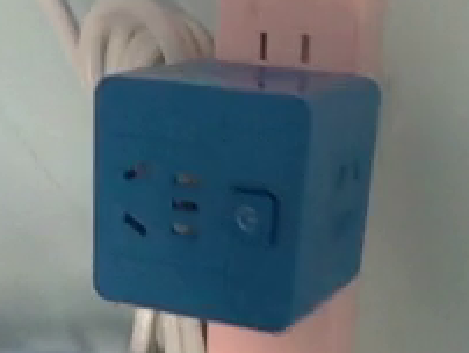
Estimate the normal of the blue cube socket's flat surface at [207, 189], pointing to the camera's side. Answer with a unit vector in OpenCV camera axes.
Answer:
[-0.39, 0.11, -0.91]
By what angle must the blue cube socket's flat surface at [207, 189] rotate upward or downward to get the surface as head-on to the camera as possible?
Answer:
turn it 8° up
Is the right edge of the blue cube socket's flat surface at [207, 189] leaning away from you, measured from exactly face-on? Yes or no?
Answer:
no
